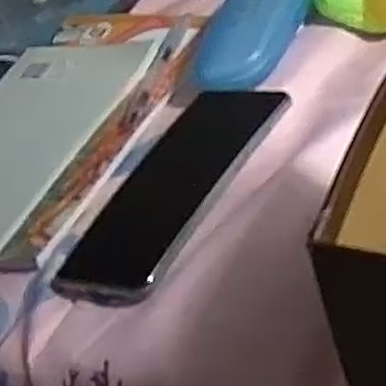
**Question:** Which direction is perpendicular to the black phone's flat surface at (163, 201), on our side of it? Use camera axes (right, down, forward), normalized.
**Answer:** x=-0.39, y=-0.73, z=-0.56

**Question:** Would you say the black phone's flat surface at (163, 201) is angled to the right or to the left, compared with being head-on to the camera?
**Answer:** to the left

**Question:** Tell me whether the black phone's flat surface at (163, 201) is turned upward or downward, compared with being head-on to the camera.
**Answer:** upward

